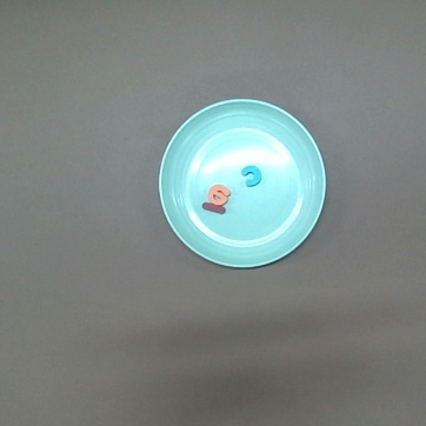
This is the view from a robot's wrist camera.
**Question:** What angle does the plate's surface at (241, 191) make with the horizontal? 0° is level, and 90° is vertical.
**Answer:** 1 degree

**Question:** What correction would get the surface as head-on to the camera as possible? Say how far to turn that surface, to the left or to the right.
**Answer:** 0 degrees

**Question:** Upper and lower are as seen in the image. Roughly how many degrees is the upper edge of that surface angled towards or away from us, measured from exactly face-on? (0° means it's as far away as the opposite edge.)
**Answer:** 3 degrees away

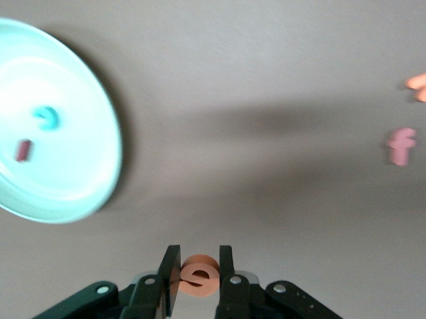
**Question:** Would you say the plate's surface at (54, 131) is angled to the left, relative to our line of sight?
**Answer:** Yes

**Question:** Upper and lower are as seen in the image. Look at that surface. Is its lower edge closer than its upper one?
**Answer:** No

